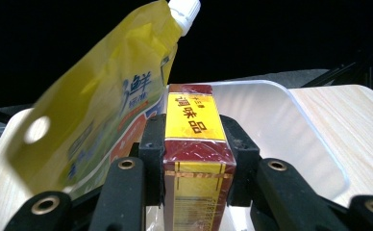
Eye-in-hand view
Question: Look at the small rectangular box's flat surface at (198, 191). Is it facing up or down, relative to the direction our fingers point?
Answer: Down

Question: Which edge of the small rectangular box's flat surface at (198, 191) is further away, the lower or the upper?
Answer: Lower

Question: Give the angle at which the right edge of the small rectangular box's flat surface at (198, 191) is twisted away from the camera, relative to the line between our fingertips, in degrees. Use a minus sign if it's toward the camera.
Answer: -2

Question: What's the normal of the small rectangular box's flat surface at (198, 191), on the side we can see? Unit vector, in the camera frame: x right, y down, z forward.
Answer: (0.05, 0.53, -0.85)

